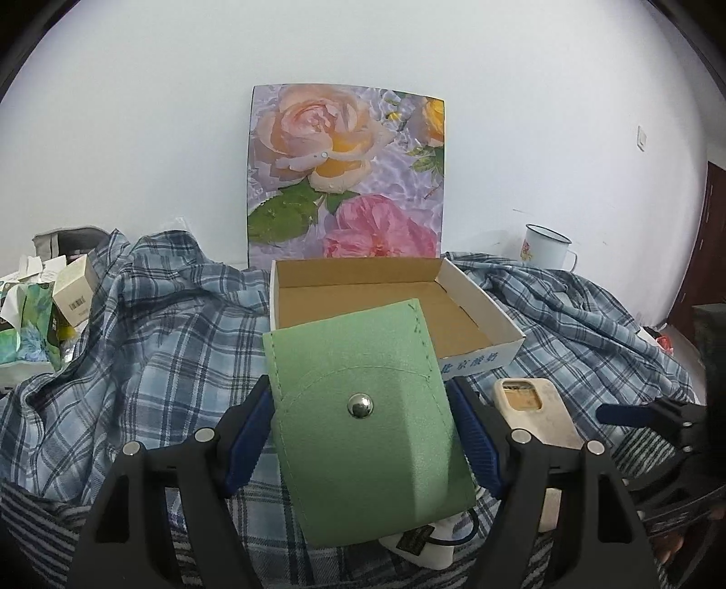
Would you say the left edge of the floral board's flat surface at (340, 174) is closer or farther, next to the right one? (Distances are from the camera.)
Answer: Closer.
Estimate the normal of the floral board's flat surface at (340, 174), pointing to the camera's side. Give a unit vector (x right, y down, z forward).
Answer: [0.23, 0.36, -0.90]
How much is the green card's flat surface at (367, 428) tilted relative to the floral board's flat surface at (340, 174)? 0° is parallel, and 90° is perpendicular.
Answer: 45°.
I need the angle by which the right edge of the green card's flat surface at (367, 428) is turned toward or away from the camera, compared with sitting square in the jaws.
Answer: Toward the camera by 2°.
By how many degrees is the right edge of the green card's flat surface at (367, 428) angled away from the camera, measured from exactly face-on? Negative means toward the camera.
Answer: 0
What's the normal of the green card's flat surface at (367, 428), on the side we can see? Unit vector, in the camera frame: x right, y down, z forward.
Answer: [-0.02, -0.36, -0.93]
